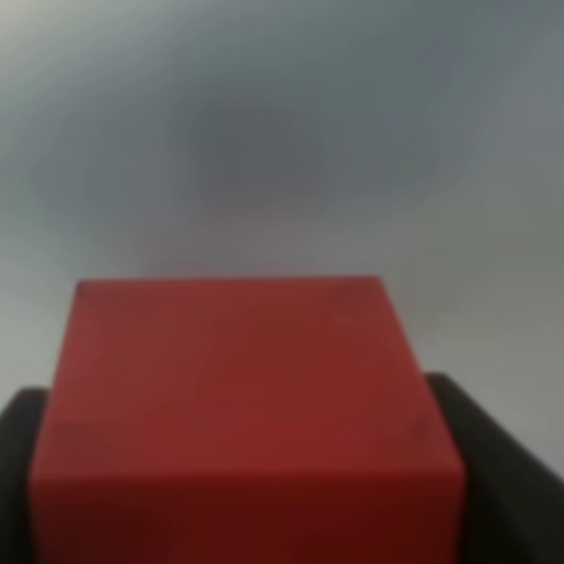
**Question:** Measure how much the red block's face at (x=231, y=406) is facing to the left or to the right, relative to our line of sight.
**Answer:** Right by 2°.

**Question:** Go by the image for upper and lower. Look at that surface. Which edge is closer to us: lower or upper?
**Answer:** Lower.

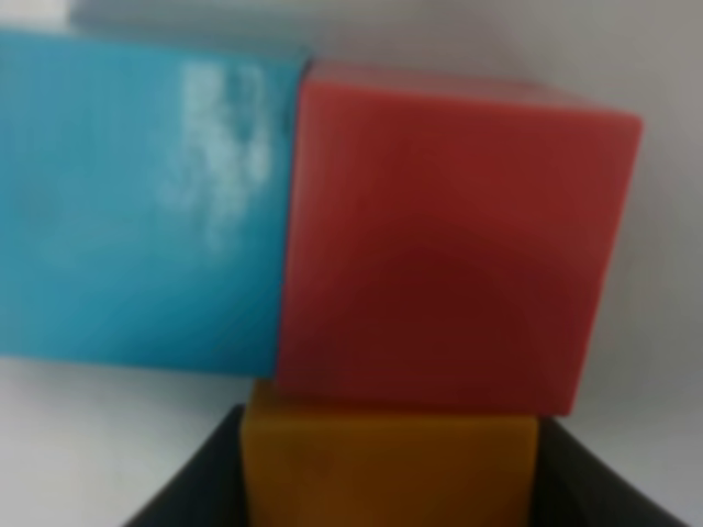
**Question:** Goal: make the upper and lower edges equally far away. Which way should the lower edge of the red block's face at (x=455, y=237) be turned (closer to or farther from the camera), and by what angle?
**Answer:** Turn it closer to the camera by 17°.

